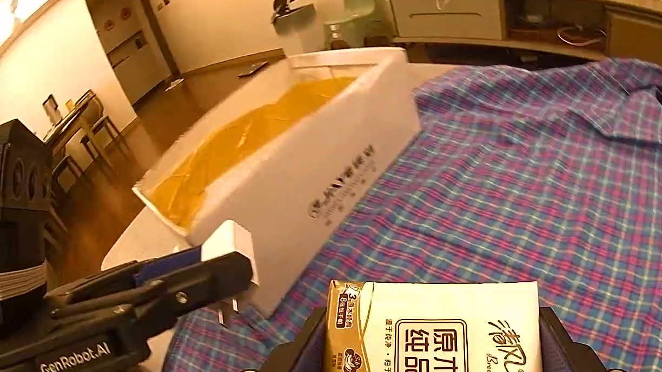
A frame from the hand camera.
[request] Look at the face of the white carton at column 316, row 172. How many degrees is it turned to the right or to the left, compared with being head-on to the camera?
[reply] 45 degrees right.
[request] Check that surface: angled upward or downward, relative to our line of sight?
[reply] Down.
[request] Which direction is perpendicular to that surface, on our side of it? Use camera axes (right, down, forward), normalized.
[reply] [0.72, 0.21, -0.66]
